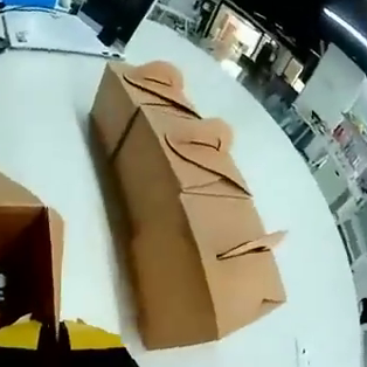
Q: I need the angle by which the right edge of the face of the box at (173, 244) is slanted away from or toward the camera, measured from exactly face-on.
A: Toward by 51 degrees.
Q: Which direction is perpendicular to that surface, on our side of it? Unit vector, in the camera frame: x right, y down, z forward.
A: x=-0.75, y=-0.10, z=-0.65
